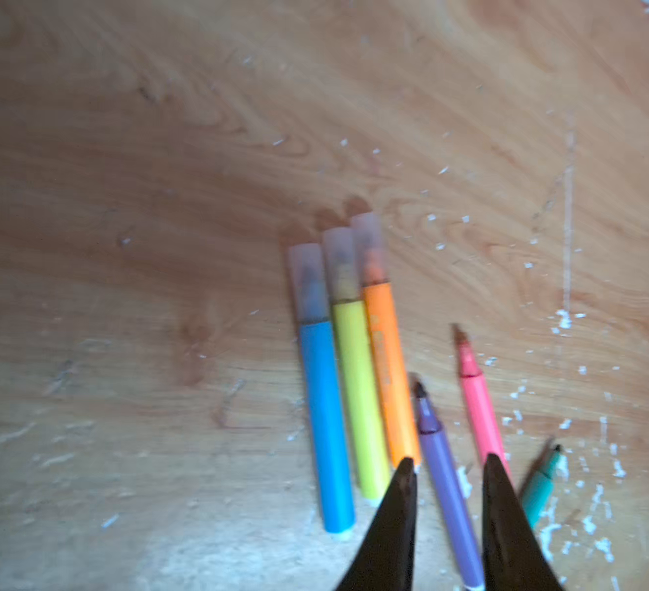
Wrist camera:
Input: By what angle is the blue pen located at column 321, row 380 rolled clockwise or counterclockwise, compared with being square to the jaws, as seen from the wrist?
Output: CCW by 10 deg
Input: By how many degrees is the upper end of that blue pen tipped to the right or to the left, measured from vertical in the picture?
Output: left by 7 deg
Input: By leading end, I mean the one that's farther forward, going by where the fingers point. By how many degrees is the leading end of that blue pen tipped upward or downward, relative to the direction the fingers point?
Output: up by 61 deg
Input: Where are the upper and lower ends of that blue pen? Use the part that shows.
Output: column 304, row 244 and column 341, row 537
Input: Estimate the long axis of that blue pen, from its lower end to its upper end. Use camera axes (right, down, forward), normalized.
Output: (-0.13, -0.99, 0.07)
